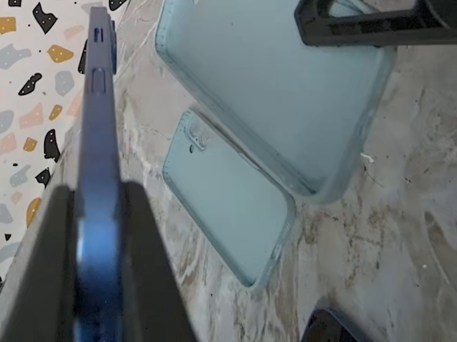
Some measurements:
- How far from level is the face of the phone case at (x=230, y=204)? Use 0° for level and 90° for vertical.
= 1°
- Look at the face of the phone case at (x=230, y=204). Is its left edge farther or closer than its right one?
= Farther
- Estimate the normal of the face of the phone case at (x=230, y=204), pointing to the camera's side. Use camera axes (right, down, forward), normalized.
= (-0.73, -0.14, -0.67)
